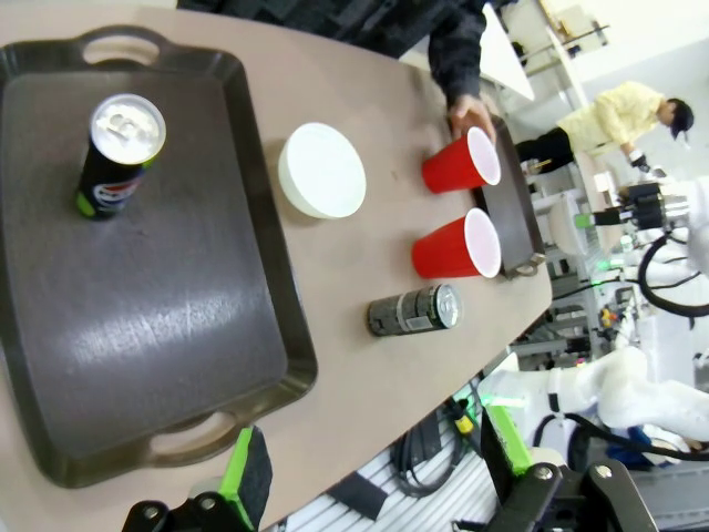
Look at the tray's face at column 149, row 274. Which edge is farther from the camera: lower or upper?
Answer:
upper
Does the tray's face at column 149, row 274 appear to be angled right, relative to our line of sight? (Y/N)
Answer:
Y
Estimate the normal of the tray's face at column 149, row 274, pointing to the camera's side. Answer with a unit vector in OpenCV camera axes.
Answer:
[0.69, -0.20, -0.69]
